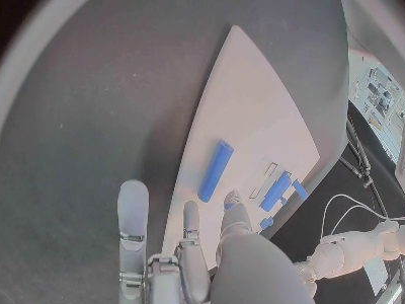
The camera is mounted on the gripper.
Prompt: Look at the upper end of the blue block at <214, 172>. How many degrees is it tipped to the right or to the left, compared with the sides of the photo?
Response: to the right by 24 degrees

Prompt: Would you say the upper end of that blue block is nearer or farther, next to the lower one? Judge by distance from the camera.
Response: nearer

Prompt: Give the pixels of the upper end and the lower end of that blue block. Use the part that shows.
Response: <227, 143> and <202, 200>

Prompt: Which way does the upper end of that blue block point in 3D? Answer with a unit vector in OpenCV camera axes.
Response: [0.39, -0.85, -0.35]

